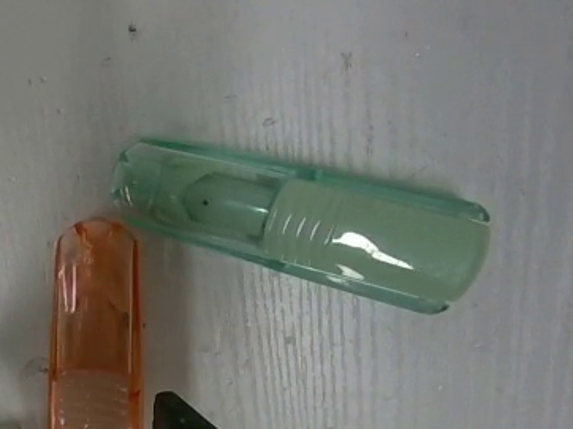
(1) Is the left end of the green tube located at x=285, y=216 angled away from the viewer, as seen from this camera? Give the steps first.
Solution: Ends: left x=115, y=170; right x=479, y=270
Axis, right to left (right, down, forward): x=-0.94, y=-0.29, z=-0.17
Result: No
